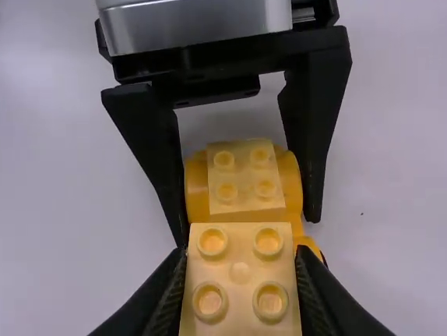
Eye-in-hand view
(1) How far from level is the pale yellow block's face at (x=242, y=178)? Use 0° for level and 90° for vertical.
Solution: 3 degrees
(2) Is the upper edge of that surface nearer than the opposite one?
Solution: no
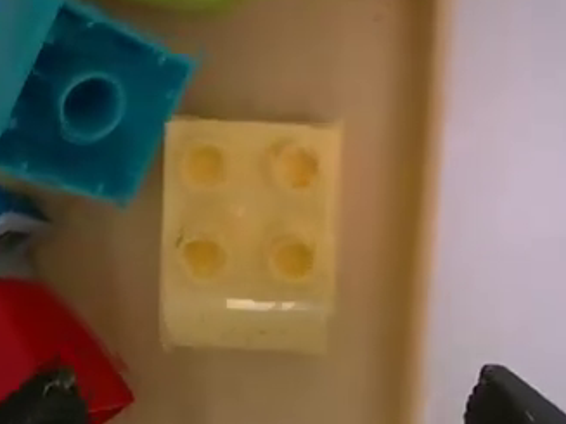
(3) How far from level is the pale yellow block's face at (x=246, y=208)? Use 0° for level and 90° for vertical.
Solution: 3 degrees
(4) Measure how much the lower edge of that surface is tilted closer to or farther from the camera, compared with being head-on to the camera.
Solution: farther by 7 degrees
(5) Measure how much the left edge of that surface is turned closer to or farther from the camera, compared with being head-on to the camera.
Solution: farther by 5 degrees
